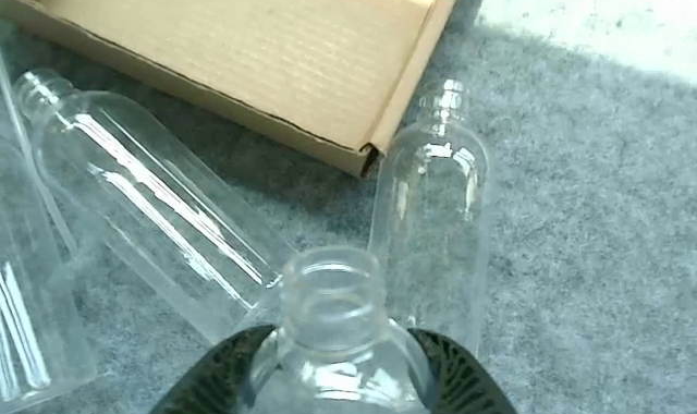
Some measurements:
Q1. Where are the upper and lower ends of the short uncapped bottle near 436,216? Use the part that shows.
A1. 439,79 and 433,349

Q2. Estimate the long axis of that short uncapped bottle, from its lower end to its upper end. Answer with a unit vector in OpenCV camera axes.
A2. x=0.04, y=-0.98, z=0.17

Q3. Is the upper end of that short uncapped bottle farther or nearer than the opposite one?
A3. farther

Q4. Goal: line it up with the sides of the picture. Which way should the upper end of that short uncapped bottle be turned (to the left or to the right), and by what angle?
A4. turn it to the left by 1 deg

